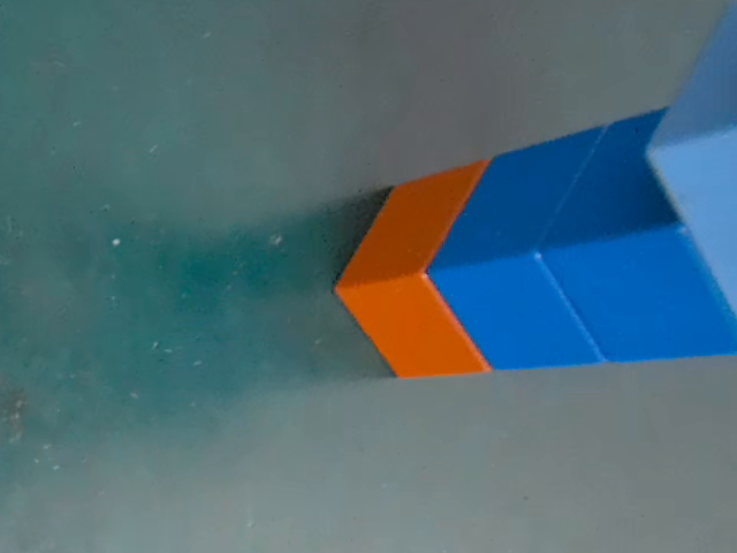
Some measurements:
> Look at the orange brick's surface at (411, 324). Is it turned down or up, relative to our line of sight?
Down
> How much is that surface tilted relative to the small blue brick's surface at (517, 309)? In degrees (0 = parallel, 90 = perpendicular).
2 degrees
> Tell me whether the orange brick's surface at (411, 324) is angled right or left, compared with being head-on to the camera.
Left
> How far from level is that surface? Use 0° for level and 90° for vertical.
86 degrees
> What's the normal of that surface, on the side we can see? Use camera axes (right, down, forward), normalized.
(-0.42, 0.66, -0.62)
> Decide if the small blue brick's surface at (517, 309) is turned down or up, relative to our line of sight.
Down
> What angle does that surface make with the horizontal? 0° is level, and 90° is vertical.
84 degrees
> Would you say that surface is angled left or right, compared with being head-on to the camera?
Left
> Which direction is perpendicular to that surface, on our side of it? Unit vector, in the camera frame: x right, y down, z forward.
(-0.46, 0.64, -0.62)
